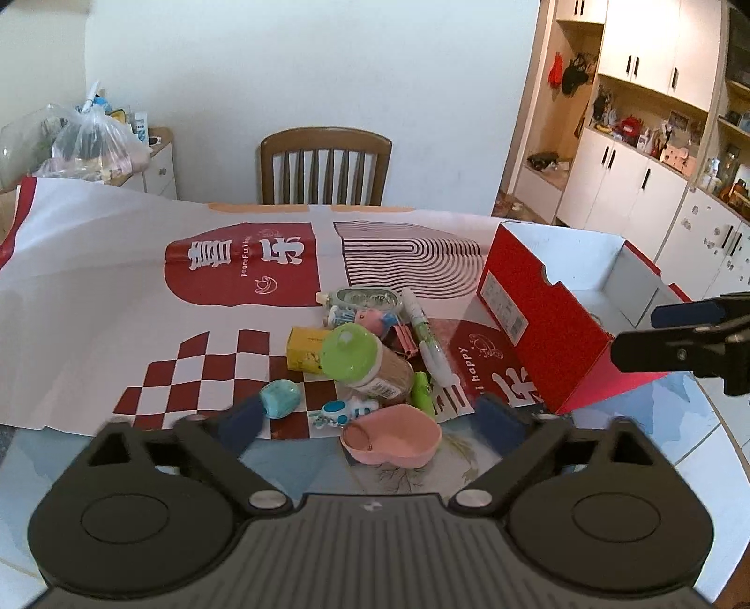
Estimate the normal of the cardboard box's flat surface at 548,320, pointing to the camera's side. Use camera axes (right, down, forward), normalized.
x=-0.96, y=0.05, z=-0.26
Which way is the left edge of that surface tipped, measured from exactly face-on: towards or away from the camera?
away from the camera
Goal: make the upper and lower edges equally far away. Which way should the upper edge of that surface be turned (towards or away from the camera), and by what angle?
turn it away from the camera by 5 degrees
